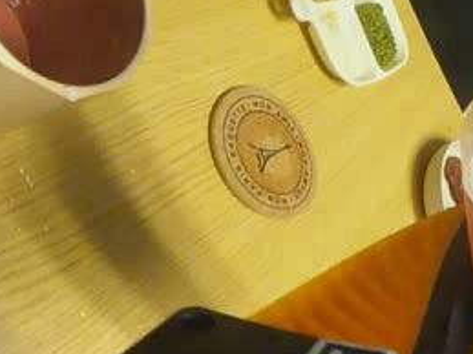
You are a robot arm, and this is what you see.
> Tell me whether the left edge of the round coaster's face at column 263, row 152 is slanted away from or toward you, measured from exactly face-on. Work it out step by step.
Normal (right, down, forward): (0.62, -0.24, -0.75)
Result: Toward me.
